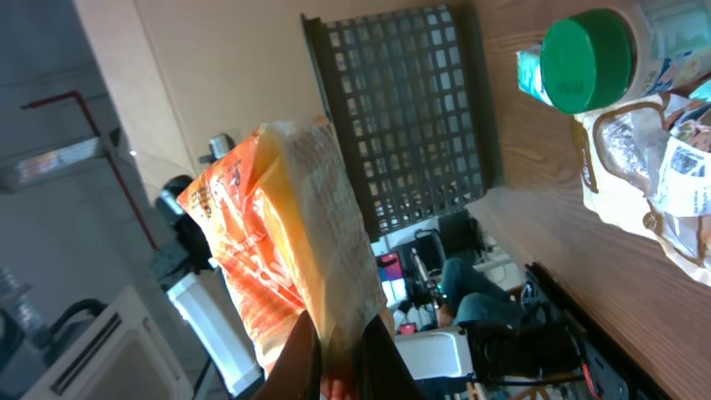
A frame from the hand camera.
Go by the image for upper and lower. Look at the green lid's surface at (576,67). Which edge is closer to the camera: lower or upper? The upper edge
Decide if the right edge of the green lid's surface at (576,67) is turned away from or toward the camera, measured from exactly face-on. Toward the camera
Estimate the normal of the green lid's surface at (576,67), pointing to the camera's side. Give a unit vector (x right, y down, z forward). (-0.96, 0.27, 0.00)
